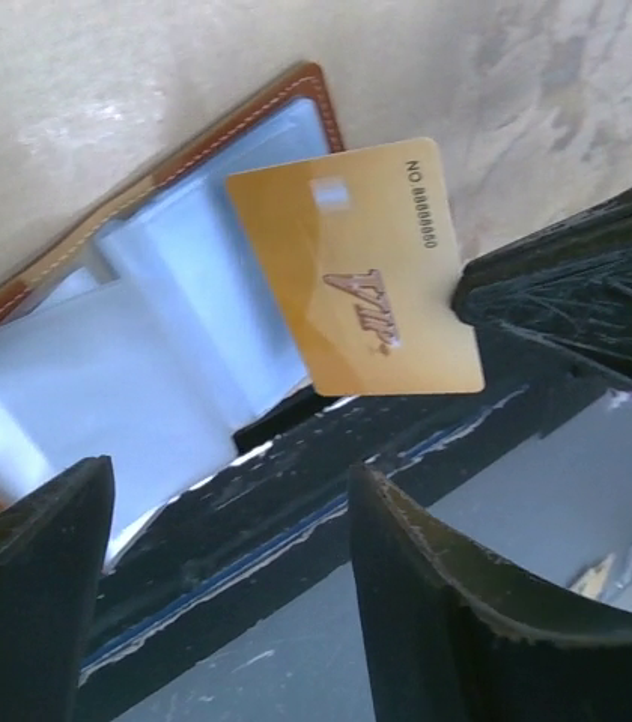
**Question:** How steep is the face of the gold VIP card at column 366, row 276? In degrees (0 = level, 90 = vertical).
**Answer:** 56 deg

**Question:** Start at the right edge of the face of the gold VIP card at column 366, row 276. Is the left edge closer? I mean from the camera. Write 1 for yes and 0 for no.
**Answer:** 0

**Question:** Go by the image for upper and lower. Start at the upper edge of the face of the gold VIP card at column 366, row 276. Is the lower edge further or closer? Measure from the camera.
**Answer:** further

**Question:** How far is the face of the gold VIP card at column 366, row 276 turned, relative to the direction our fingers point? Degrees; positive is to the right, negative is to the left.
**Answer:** -22

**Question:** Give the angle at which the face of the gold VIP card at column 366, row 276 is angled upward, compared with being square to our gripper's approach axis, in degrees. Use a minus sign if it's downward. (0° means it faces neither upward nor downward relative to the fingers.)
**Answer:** 1

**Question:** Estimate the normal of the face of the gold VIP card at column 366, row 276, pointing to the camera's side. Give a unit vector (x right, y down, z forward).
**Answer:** (-0.32, 0.67, -0.67)

